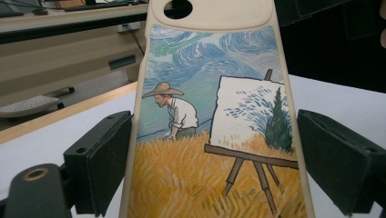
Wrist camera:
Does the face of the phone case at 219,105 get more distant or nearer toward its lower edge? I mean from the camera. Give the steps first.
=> Normal (right, down, forward): [-0.02, -0.37, -0.93]
Result: Nearer
